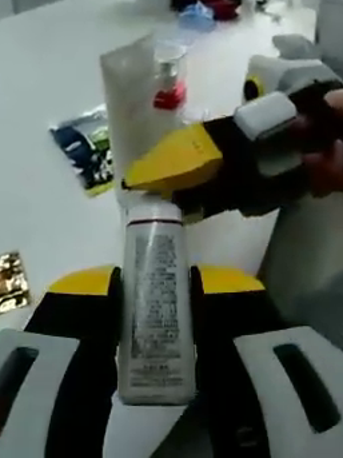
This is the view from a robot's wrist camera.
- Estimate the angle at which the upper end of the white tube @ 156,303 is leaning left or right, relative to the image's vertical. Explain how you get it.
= Ends: upper 157,198; lower 153,404
Result: 1 degree right
